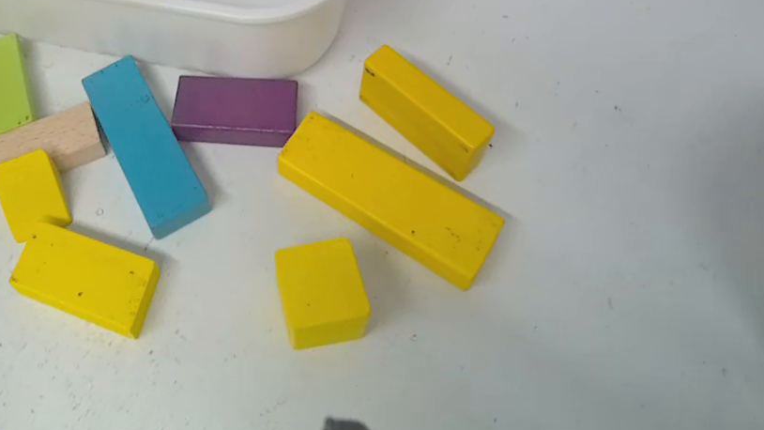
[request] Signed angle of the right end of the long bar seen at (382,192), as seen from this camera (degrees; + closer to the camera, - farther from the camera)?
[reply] 4
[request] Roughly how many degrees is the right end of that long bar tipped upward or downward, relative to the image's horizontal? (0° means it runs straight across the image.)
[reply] 32 deg down.
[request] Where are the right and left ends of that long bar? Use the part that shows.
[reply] (488,257) and (290,135)
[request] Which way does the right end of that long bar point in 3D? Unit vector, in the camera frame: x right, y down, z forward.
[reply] x=0.85, y=0.52, z=-0.06
